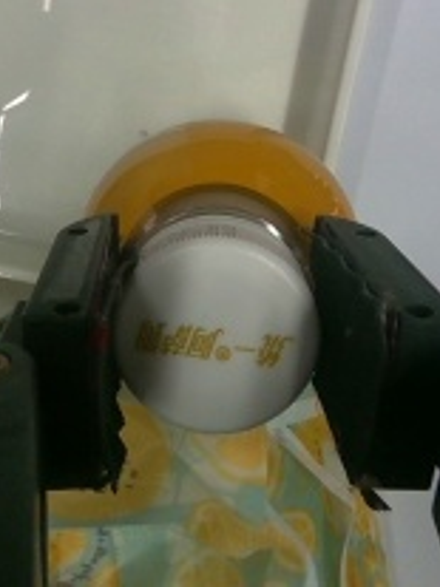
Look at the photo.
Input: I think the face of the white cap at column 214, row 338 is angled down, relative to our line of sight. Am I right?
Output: Yes
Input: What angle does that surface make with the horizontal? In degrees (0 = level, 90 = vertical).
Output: 3°
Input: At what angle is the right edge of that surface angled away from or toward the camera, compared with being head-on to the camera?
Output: 2° away
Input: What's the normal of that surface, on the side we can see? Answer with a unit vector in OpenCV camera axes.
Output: (0.04, 0.27, -0.96)
